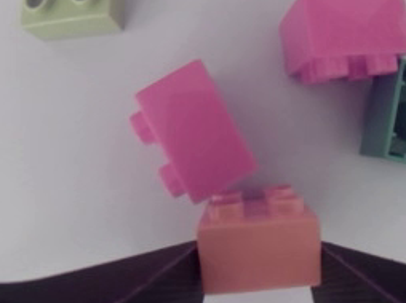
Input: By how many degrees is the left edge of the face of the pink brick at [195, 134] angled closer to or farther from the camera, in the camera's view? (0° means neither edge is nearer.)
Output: farther by 3 deg
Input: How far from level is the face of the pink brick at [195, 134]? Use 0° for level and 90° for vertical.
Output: 1 deg
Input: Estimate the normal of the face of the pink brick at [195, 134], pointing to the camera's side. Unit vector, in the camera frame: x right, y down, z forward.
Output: [-0.04, 0.04, -1.00]
